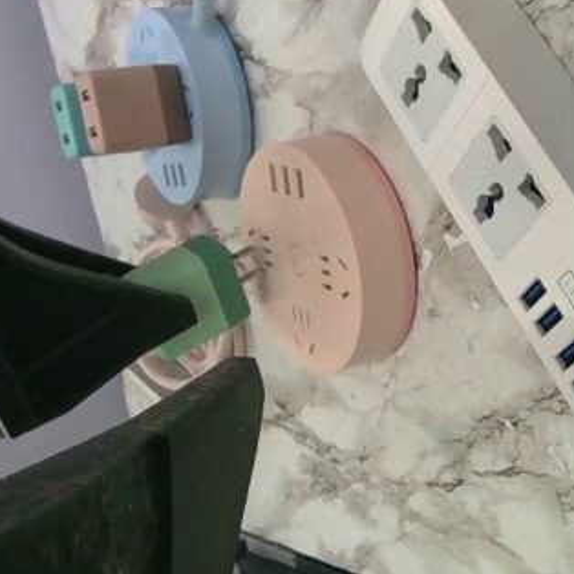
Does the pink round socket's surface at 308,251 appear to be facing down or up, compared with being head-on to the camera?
Down
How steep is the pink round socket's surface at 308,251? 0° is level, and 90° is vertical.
0 degrees
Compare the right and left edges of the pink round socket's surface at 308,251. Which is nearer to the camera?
The right edge
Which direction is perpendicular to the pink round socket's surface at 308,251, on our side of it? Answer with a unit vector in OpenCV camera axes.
x=-0.87, y=0.24, z=-0.43
